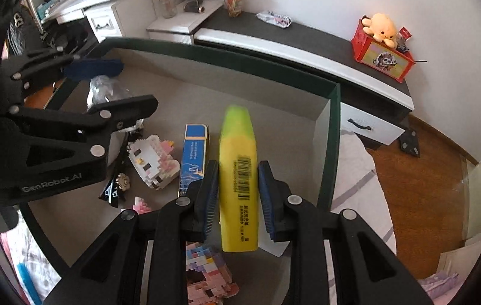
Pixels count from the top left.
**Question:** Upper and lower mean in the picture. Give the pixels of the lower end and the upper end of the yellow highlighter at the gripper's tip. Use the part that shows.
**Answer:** (240, 251) and (237, 105)

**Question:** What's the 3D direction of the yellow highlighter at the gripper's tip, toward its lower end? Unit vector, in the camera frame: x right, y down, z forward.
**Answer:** [0.02, 0.97, -0.26]

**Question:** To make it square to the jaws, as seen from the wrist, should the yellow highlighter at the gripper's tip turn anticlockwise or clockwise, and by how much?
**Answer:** turn it clockwise by 1°

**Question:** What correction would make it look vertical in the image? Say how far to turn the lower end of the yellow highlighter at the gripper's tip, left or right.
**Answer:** turn it left by 1°

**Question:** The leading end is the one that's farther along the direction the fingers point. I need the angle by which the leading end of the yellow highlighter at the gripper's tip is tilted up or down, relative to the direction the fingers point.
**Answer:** up by 50°

